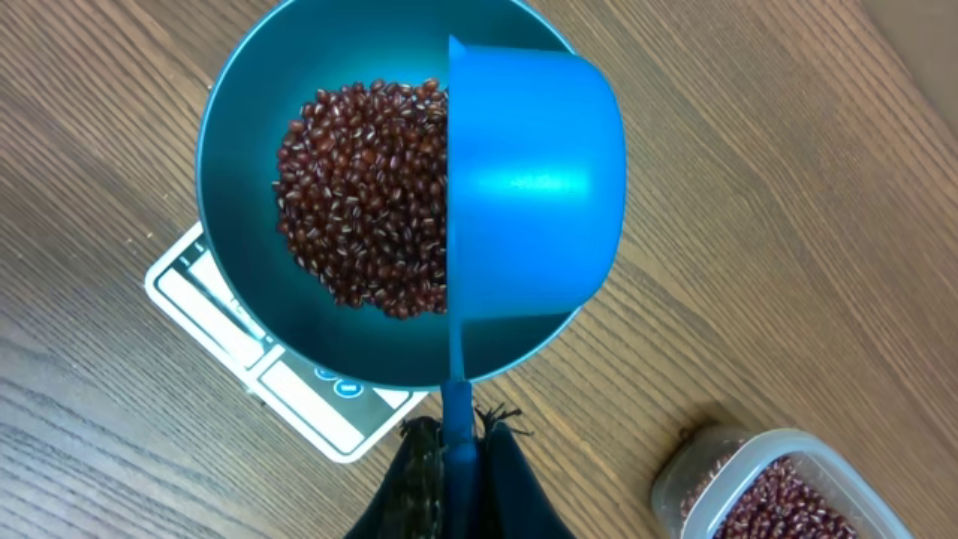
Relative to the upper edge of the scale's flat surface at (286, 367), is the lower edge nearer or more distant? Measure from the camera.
more distant
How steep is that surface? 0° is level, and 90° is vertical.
6 degrees
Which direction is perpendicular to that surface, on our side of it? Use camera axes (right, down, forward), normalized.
(0.12, 0.12, -0.98)
